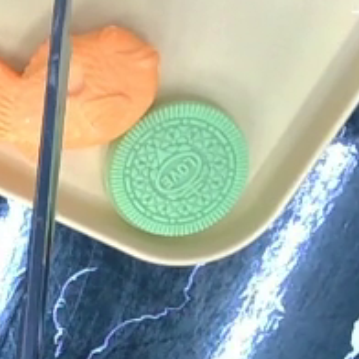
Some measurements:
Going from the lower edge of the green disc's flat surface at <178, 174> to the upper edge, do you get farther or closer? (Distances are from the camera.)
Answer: Closer
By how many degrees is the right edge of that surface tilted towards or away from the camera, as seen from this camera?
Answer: 9° away from the camera
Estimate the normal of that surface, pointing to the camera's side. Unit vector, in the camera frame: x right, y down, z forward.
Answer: [0.16, 0.28, -0.95]
